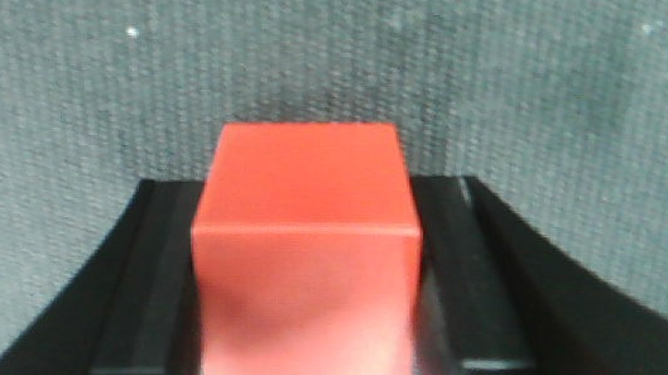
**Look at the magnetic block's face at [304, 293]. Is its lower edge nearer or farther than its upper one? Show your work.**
Normal (right, down, forward): (0.02, 0.53, -0.85)
Result: Farther.

